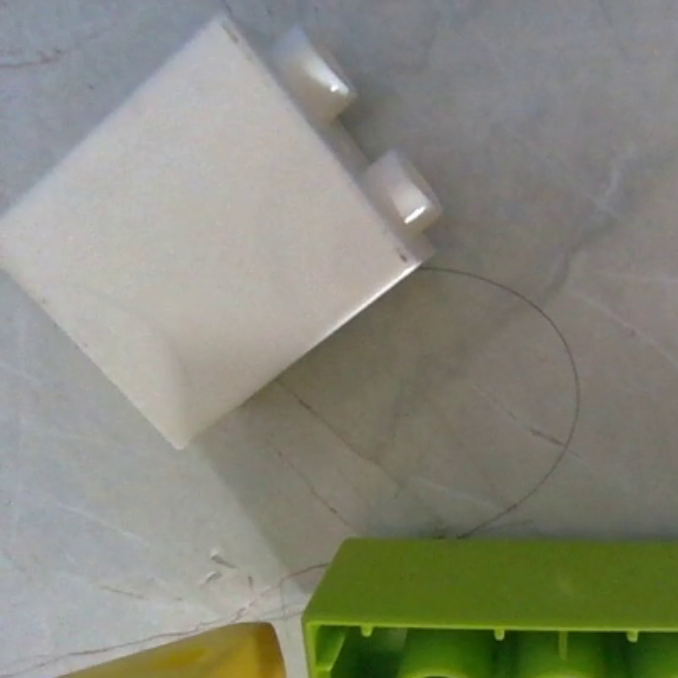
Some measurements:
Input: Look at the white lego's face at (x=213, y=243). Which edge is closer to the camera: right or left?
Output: right
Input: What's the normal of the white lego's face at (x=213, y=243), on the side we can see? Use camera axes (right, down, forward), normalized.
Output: x=-0.27, y=0.23, z=-0.94
